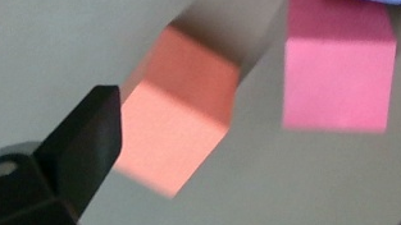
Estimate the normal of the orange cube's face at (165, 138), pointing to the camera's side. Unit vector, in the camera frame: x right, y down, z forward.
(-0.13, 0.61, -0.78)
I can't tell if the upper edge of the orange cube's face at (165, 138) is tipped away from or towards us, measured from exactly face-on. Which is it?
towards us
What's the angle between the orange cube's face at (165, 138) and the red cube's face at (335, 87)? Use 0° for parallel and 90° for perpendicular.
1°
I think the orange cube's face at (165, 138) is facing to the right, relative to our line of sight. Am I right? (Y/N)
N
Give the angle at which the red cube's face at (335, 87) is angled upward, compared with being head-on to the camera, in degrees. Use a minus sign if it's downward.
-36
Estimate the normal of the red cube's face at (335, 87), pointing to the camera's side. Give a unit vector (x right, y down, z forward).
(-0.16, 0.62, -0.77)
